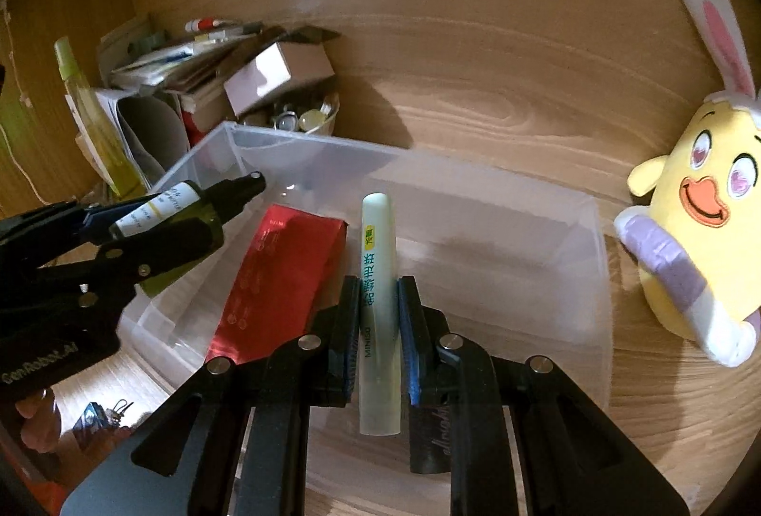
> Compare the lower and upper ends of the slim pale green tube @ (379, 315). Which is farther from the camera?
Upper
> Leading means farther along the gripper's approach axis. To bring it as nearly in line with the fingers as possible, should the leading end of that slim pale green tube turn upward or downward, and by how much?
Turn it down by 45°
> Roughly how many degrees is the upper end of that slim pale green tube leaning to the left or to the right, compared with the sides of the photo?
Left by 1°
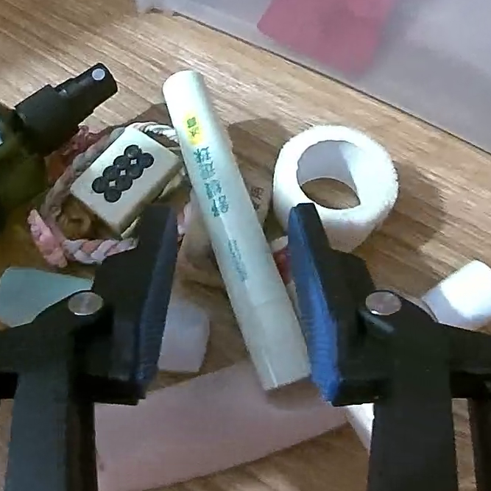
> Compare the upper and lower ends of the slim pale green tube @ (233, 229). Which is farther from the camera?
Upper
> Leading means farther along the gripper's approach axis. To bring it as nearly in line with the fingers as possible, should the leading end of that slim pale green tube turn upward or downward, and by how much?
Turn it down by 40°
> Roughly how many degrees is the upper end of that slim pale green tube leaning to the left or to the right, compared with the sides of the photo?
Left by 19°
